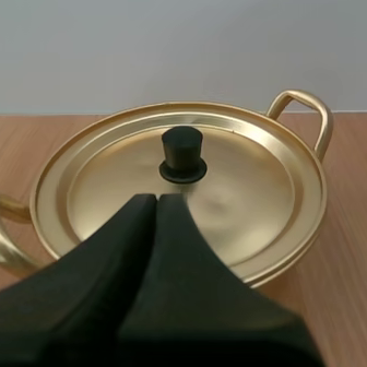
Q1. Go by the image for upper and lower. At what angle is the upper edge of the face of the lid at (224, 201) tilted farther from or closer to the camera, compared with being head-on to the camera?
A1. farther from the camera by 49 degrees

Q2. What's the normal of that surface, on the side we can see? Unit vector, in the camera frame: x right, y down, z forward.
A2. x=-0.03, y=-0.78, z=-0.62

